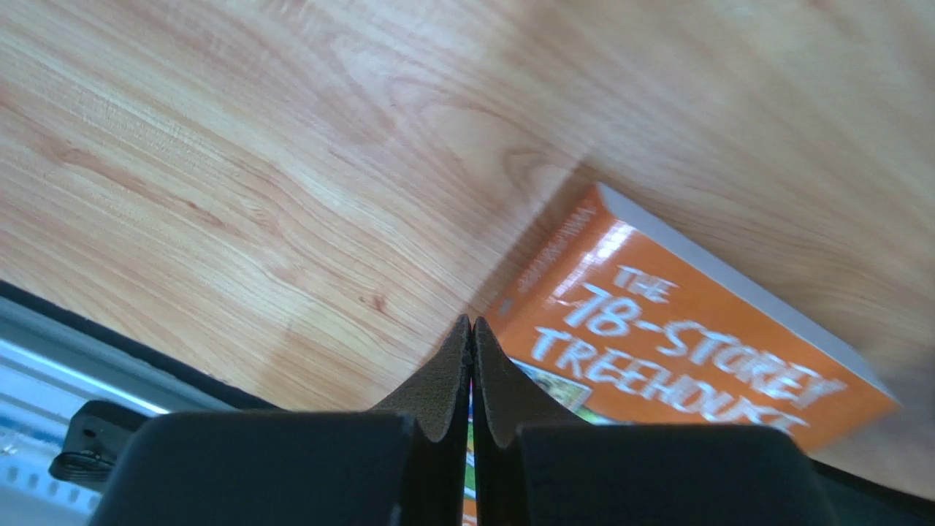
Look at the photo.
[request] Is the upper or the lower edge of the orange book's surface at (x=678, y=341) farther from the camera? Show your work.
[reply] Normal (right, down, forward): x=-0.06, y=0.50, z=-0.86
Result: the lower edge
